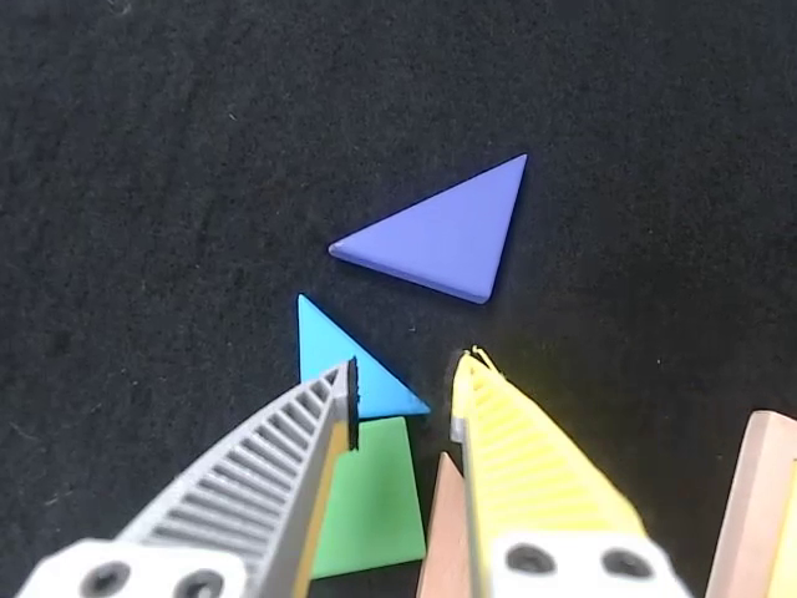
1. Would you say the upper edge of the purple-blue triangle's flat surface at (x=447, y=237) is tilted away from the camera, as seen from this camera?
Yep.
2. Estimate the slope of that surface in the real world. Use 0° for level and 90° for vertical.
1 deg.
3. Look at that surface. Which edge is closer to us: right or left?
The left edge.
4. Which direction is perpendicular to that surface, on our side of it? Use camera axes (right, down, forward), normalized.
[0.09, -0.23, -0.97]
